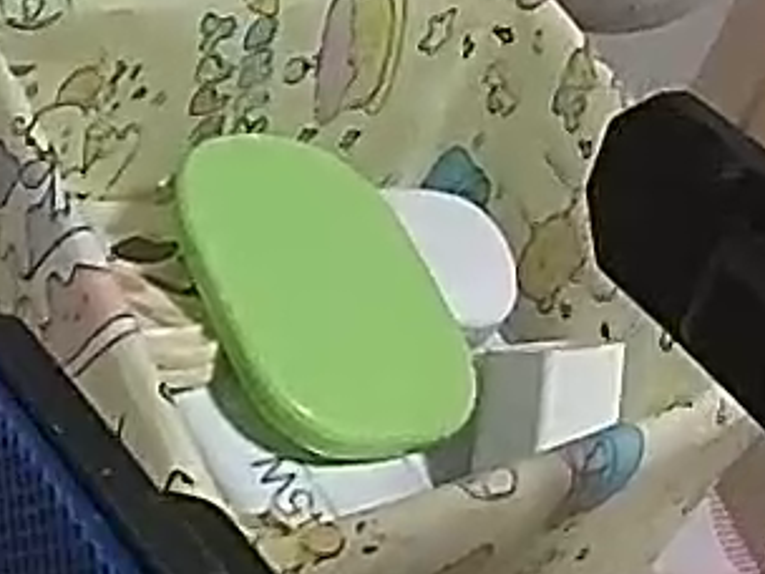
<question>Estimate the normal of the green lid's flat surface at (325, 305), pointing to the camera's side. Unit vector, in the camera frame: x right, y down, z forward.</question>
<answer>(0.55, -0.63, -0.55)</answer>
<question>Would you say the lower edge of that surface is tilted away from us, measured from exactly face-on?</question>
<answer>nope</answer>
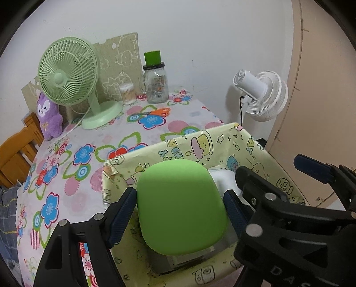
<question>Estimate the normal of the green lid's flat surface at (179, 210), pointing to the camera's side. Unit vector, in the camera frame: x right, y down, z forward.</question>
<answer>(-0.01, -0.63, -0.78)</answer>
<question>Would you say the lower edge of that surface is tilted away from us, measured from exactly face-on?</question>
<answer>nope</answer>
